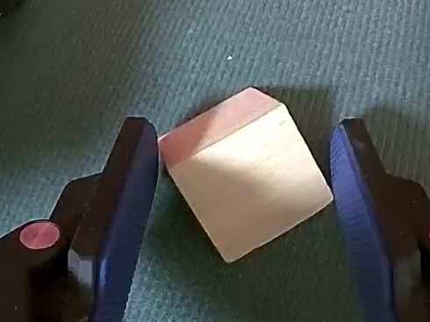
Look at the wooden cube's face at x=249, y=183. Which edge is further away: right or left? Right.
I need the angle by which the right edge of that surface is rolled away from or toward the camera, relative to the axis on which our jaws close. 17 deg away.
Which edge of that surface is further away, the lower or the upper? Lower.
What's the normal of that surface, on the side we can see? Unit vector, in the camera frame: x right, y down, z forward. [0.25, 0.30, -0.92]
